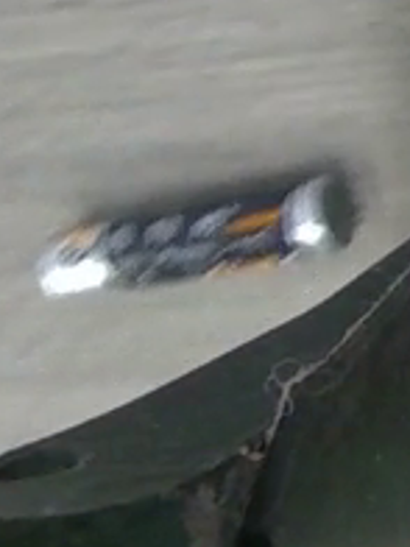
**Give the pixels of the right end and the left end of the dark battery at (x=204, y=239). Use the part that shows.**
(x=356, y=208) and (x=37, y=272)

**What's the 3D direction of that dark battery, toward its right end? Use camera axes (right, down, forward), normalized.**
[0.81, -0.15, -0.57]

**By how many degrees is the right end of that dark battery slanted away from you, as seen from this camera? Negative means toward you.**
-35

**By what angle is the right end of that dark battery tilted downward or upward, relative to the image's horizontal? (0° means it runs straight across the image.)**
Up by 11°

